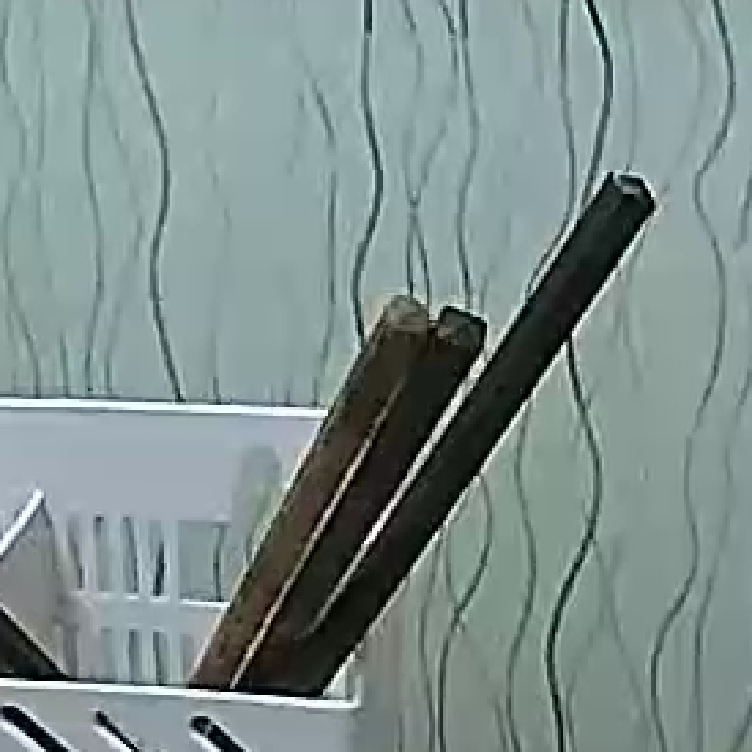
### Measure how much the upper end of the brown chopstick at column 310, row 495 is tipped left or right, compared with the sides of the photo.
28° right

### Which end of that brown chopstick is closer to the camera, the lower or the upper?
upper

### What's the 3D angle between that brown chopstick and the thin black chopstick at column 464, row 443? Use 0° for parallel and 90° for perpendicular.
21°

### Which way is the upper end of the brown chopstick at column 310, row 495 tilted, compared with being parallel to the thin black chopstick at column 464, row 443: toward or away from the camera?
toward

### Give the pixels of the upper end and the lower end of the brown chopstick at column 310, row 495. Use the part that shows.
column 415, row 298 and column 203, row 692

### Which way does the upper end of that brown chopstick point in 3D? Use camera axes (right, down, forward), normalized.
(0.34, -0.63, -0.70)

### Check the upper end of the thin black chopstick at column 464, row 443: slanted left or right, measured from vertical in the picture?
right

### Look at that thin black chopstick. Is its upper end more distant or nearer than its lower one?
nearer

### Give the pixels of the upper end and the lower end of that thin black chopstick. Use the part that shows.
column 638, row 179 and column 286, row 706

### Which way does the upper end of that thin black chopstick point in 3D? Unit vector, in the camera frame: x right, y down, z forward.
(0.49, -0.78, -0.39)

